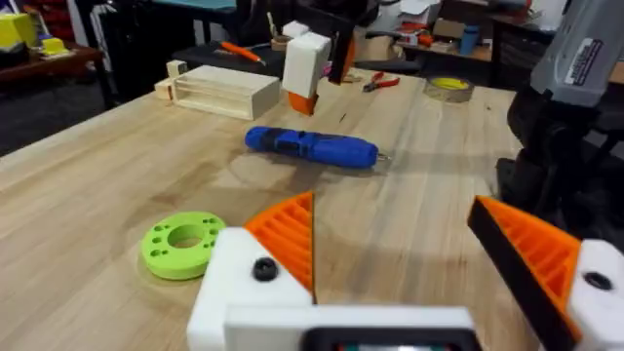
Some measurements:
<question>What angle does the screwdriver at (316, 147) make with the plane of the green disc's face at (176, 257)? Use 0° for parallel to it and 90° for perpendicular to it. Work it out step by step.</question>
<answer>Ends: left (245, 134); right (387, 160)
Axis, right to left (right, down, forward): [-0.95, -0.19, 0.26]
Other normal: [0.04, -0.84, -0.55]
Result: 1 degree</answer>
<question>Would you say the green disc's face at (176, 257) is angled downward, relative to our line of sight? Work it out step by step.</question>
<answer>Normal (right, down, forward): [0.04, -0.84, -0.55]
Result: No</answer>
